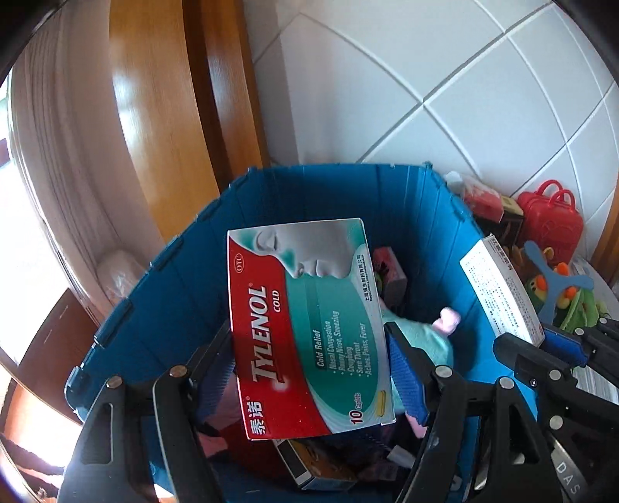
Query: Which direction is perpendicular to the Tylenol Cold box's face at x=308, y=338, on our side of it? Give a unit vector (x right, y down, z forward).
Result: [0.08, -0.44, -0.89]
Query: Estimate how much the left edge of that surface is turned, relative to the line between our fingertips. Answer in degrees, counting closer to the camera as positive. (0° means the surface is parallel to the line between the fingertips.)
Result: 4
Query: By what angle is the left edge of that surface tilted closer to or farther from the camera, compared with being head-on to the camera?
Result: 4° closer to the camera.
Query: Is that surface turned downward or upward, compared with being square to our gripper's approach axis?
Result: Upward.
